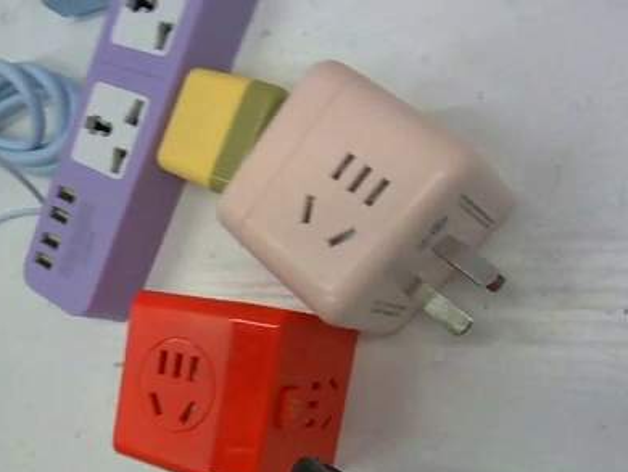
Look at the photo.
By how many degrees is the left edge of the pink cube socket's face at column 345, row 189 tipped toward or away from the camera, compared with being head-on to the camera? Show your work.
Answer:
Normal (right, down, forward): (-0.42, -0.18, -0.89)
Result: 23 degrees away
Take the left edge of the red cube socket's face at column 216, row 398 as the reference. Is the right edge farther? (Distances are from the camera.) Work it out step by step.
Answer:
Normal (right, down, forward): (-0.42, -0.18, -0.89)
Result: no
